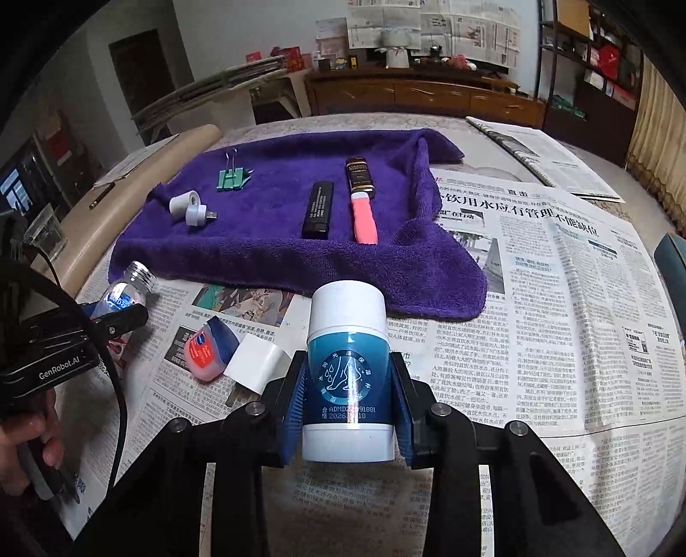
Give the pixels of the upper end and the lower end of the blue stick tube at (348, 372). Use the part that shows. (347, 280) and (348, 462)
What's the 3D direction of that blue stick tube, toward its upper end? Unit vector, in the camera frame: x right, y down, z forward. x=0.01, y=-0.81, z=0.59
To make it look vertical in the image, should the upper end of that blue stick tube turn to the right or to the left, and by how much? 0°
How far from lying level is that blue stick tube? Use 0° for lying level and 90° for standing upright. 3°
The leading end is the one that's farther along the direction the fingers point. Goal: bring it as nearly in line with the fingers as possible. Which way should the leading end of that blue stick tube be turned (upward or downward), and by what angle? turn it 42° down
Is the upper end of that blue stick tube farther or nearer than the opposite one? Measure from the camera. farther
